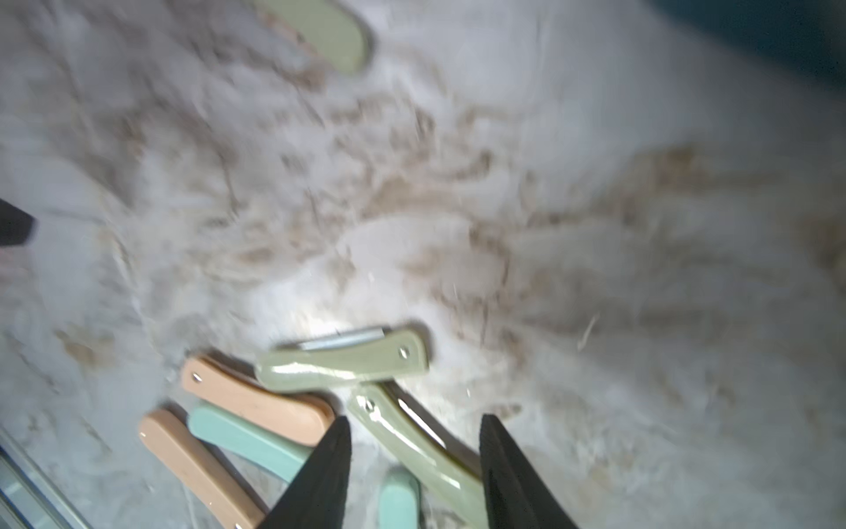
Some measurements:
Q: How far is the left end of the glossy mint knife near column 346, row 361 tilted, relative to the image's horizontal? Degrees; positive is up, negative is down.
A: -11
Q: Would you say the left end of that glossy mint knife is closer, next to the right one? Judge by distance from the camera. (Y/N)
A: N
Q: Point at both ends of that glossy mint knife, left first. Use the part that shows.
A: column 255, row 379 and column 425, row 345
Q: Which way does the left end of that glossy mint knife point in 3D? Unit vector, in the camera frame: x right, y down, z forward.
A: (-0.96, 0.23, 0.17)
